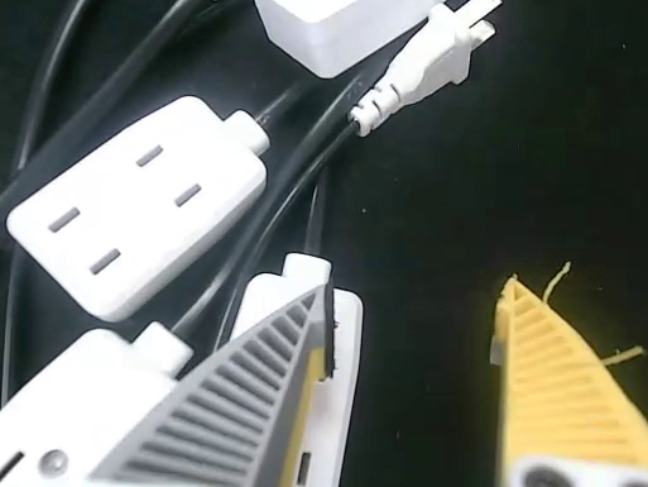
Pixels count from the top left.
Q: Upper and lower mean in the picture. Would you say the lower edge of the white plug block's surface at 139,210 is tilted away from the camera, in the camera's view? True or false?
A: False
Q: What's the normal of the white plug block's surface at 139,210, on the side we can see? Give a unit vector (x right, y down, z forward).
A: x=0.13, y=-0.22, z=-0.97
